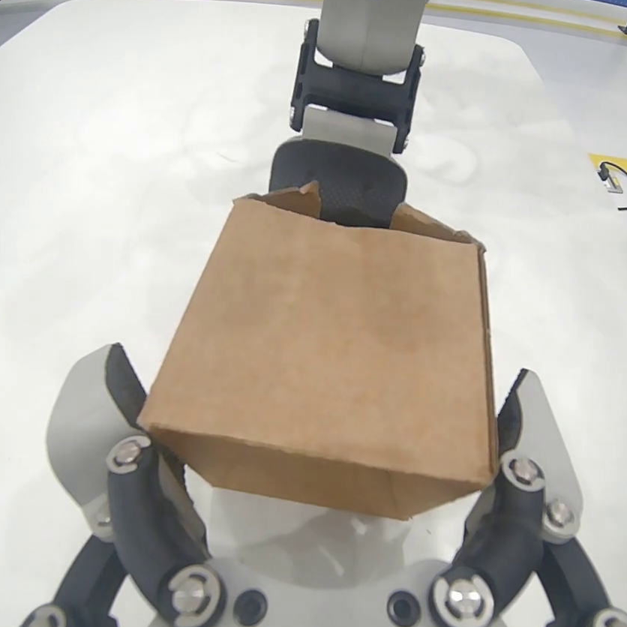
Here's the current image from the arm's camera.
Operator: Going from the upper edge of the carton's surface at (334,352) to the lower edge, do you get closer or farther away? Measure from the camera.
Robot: Closer.
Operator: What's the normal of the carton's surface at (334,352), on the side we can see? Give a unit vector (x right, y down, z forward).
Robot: (0.01, -0.62, -0.78)
